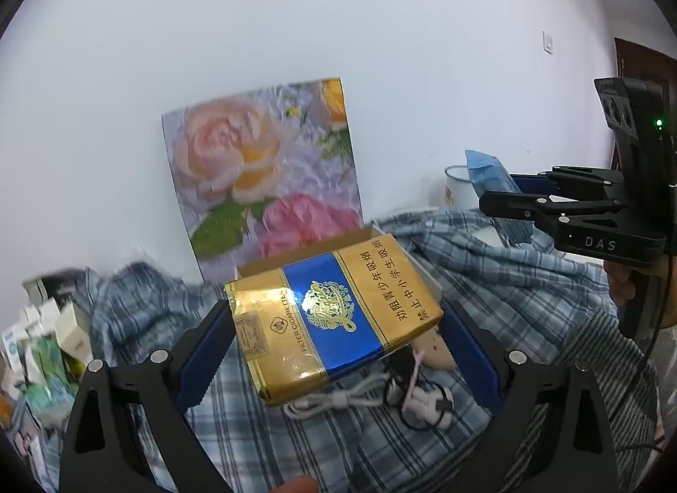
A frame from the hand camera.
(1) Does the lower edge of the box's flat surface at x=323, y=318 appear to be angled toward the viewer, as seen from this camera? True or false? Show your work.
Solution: Normal (right, down, forward): [0.10, -0.55, -0.83]
Result: true
